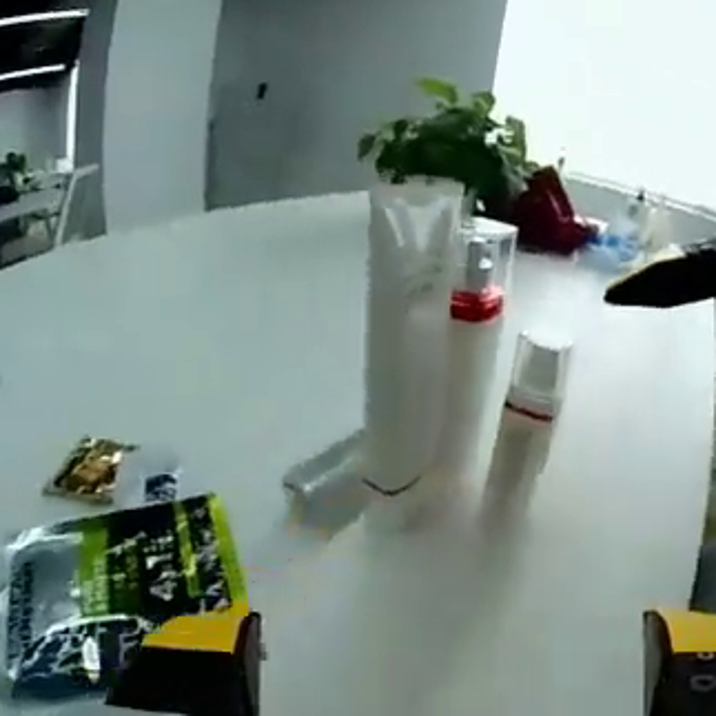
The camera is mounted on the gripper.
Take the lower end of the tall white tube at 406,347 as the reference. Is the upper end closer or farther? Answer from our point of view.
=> closer
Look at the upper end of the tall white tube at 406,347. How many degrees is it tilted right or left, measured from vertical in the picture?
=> right by 4°
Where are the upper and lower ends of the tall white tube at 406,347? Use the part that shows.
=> 419,179 and 398,515
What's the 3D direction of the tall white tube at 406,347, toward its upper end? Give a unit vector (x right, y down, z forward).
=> [0.00, -0.89, -0.45]
